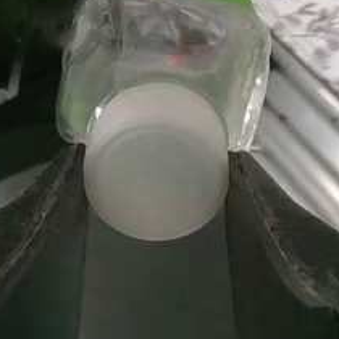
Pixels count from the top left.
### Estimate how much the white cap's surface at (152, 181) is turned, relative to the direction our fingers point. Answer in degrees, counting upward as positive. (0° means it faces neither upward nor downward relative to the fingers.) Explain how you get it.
Normal (right, down, forward): [0.00, 0.43, -0.90]
Fingers: [0.00, -0.85, 0.53]
Result: 32

